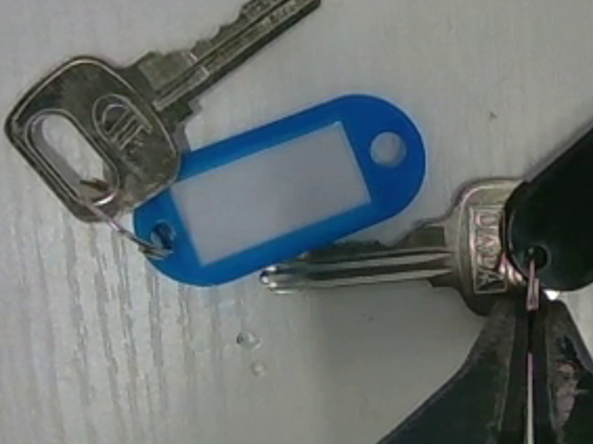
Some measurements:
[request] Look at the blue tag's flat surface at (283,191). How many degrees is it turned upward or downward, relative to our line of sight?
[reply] down by 6 deg
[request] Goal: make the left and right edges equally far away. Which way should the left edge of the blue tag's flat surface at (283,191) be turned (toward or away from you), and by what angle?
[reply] turn it toward me by 3 deg
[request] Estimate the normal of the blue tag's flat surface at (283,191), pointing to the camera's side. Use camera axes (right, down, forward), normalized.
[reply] (-0.04, 0.14, -0.99)
